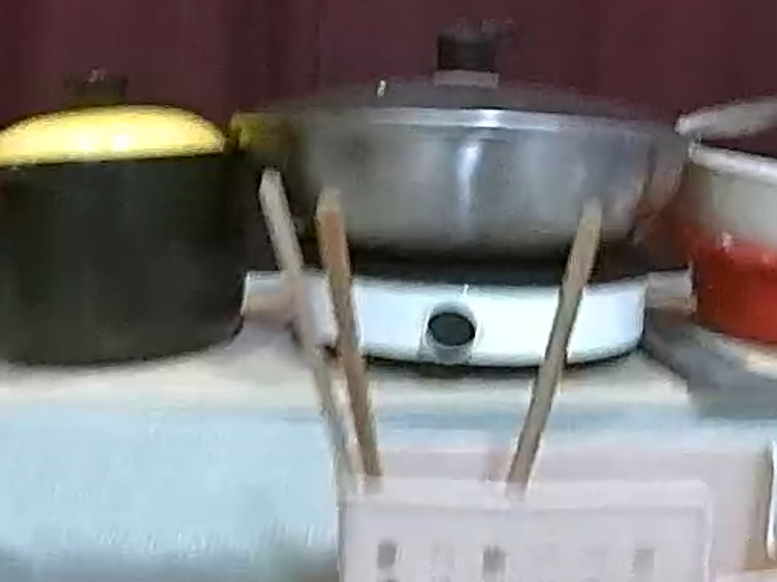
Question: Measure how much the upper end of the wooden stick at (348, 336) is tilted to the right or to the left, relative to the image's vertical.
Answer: 9 deg to the left

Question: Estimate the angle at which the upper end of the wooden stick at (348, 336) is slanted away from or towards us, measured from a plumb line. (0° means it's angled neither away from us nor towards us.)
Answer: 15 deg towards us

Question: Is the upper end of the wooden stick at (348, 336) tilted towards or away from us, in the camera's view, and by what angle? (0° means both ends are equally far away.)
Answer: 26 deg towards us

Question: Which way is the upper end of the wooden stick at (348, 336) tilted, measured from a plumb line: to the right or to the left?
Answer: To the left

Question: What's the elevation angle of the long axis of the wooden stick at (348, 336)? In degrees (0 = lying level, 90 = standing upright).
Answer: 73 deg

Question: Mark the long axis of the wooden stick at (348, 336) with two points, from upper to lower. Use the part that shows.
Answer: (324, 190) and (372, 482)

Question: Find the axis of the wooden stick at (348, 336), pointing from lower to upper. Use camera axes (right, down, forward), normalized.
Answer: (-0.13, -0.91, -0.39)

